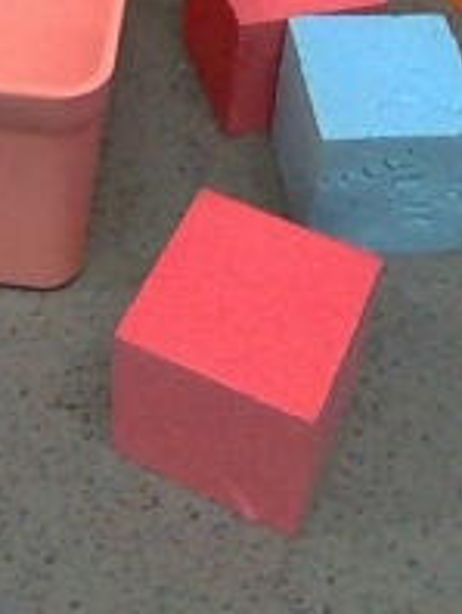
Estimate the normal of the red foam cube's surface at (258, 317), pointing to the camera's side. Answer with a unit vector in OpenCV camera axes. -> (0.07, -0.61, -0.79)
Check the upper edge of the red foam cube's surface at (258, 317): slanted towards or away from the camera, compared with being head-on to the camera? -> Away from the camera.
